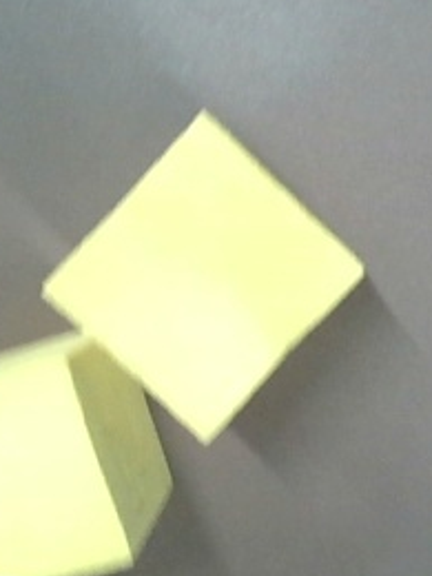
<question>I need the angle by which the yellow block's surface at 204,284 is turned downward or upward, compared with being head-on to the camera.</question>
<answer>down by 5 degrees</answer>
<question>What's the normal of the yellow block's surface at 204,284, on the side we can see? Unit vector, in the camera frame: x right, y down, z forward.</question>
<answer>x=-0.15, y=0.09, z=-0.99</answer>
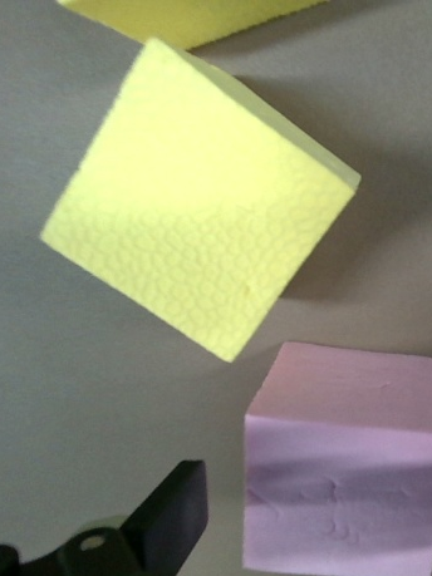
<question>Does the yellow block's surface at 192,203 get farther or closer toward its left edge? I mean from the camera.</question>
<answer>farther</answer>
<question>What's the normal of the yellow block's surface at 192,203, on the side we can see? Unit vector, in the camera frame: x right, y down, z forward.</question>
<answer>x=-0.32, y=0.27, z=-0.91</answer>
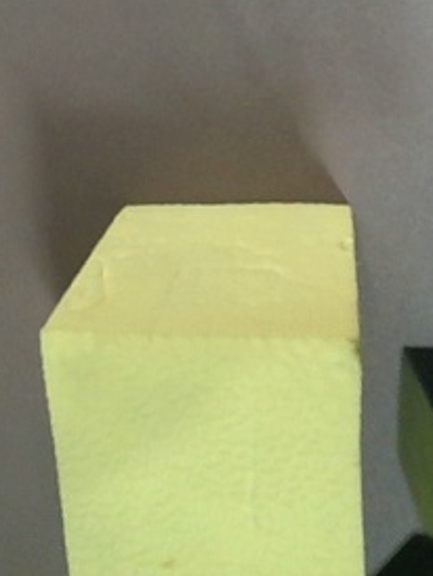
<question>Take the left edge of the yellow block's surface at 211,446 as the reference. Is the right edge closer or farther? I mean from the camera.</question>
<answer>closer</answer>
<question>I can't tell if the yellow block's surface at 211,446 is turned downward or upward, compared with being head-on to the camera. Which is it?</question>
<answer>down</answer>
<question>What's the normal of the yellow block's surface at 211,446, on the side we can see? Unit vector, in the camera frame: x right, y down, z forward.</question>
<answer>x=-0.12, y=0.46, z=-0.88</answer>
